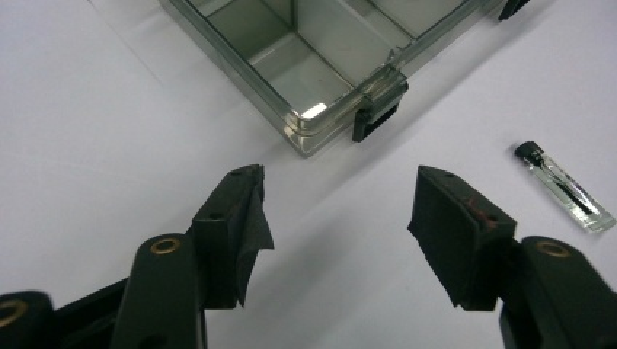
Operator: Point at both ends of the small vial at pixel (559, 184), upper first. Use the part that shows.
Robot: (521, 144) and (604, 230)
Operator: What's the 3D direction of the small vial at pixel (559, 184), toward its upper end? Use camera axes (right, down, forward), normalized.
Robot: [-0.65, -0.75, 0.10]
